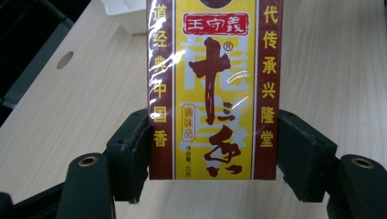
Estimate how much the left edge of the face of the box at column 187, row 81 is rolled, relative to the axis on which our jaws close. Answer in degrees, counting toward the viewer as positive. -2
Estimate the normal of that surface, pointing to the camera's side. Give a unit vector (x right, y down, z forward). [-0.03, 0.08, -1.00]
